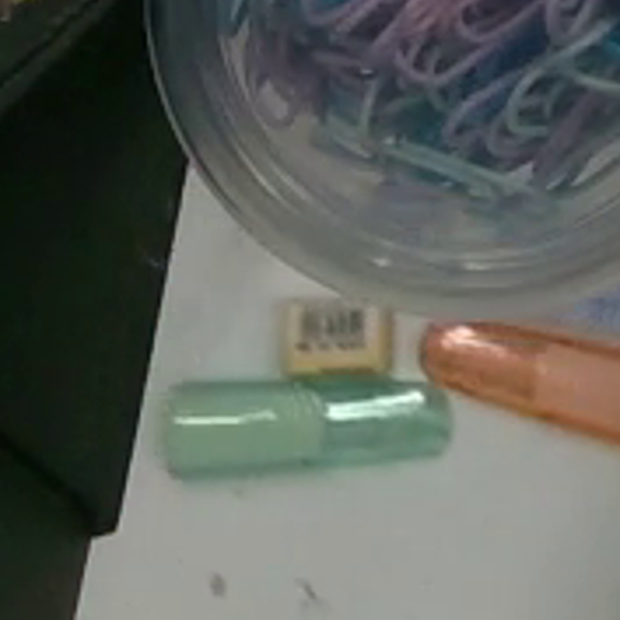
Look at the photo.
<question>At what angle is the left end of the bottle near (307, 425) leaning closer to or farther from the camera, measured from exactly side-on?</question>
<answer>4° farther from the camera</answer>
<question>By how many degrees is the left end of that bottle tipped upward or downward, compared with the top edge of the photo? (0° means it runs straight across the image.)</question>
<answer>4° downward</answer>
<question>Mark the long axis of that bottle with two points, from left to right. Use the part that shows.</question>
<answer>(161, 435) and (450, 416)</answer>
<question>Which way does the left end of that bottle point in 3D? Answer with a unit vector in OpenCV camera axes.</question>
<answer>x=-1.00, y=0.03, z=0.07</answer>
